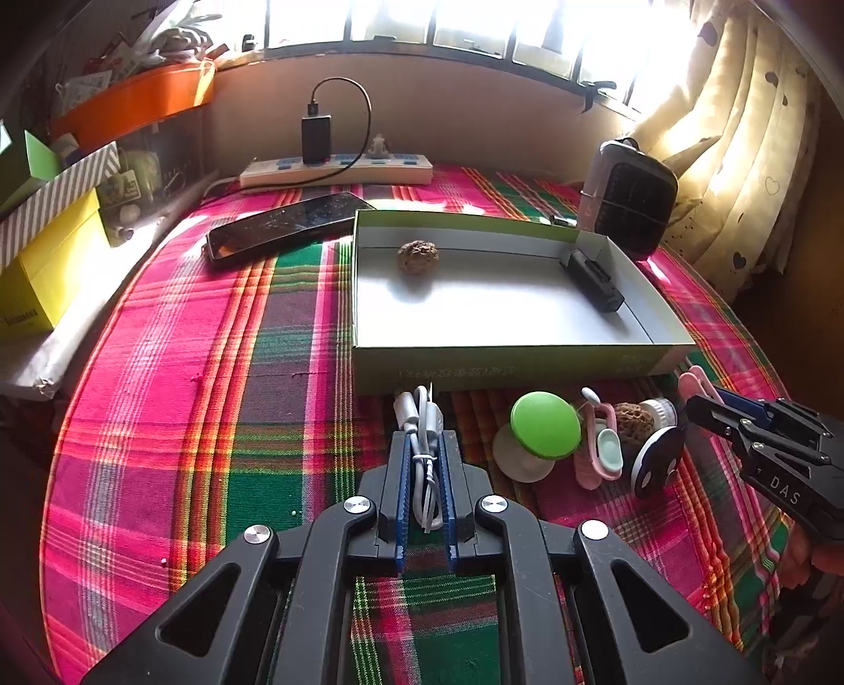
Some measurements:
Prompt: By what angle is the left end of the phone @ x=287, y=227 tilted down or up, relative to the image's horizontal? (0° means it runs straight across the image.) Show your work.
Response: Ends: left x=206, y=255; right x=370, y=206
Result: Down by 16°.

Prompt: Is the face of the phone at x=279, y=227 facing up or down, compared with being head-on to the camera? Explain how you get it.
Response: Normal (right, down, forward): (0.10, -0.69, -0.71)
Result: Up.

